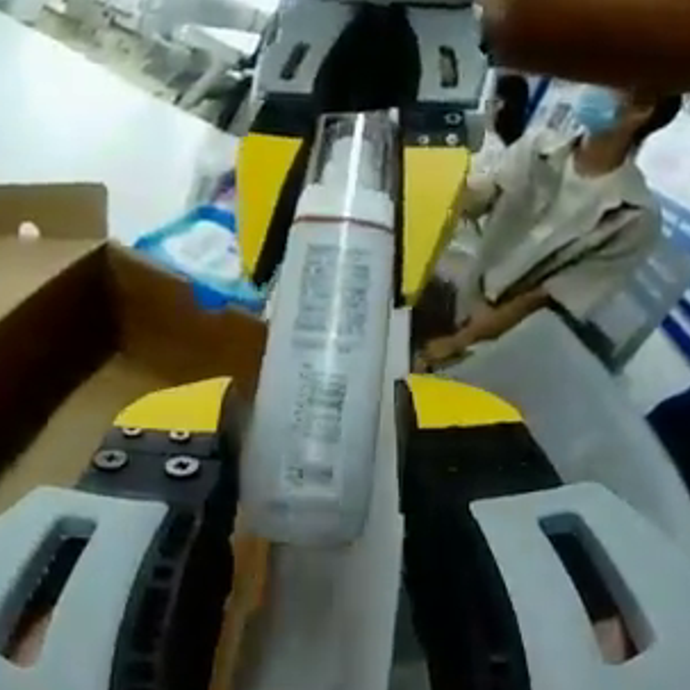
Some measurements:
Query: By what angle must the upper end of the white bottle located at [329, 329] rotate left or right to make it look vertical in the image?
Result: Turn it left by 8°
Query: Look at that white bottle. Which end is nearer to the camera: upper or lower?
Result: Lower
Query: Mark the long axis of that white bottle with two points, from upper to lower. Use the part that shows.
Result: [359, 109] and [295, 544]
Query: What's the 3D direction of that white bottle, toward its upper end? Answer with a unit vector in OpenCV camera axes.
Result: x=0.12, y=-0.94, z=0.33
